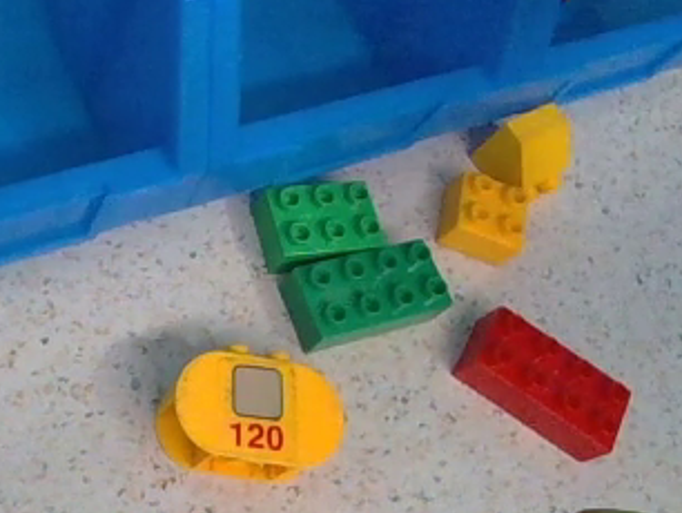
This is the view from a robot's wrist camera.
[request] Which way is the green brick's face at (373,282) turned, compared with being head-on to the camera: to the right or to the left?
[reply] Right.
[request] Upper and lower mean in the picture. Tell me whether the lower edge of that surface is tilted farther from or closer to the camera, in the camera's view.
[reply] Closer.
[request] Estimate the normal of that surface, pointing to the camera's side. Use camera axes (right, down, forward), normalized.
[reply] (0.38, -0.42, -0.82)
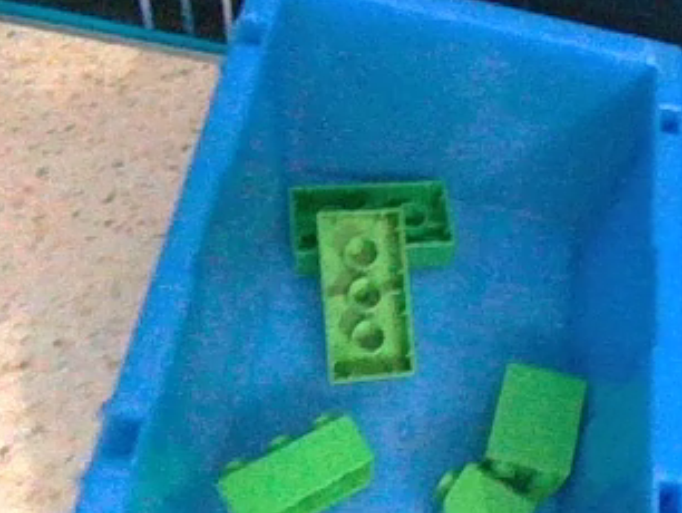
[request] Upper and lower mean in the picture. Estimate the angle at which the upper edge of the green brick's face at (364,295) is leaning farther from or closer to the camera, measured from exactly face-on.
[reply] Farther by 10°.
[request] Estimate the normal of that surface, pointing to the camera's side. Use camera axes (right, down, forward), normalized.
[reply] (0.01, -0.22, -0.98)
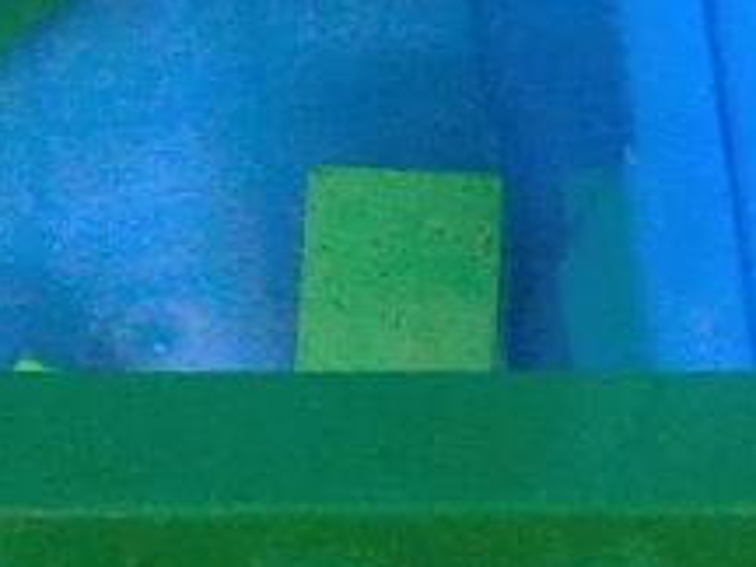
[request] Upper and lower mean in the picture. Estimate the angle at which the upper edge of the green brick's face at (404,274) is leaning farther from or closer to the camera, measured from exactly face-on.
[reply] Farther by 10°.
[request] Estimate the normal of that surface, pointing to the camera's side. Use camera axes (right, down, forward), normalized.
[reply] (-0.04, -0.17, -0.98)
